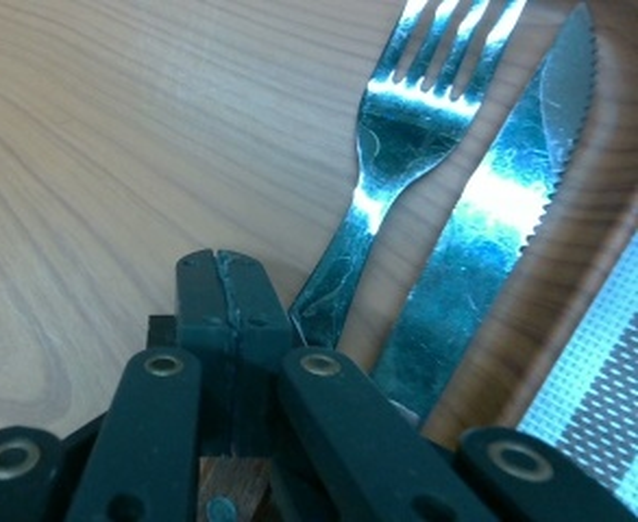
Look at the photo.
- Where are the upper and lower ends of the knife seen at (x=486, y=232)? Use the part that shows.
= (x=601, y=13) and (x=397, y=406)
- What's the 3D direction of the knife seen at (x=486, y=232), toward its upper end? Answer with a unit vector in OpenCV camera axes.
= [0.45, -0.88, 0.17]
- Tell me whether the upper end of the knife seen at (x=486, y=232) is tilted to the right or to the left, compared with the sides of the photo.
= Right.
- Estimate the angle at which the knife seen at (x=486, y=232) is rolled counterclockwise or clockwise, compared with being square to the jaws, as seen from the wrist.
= CW by 30°.
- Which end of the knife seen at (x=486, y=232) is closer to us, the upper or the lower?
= Lower.
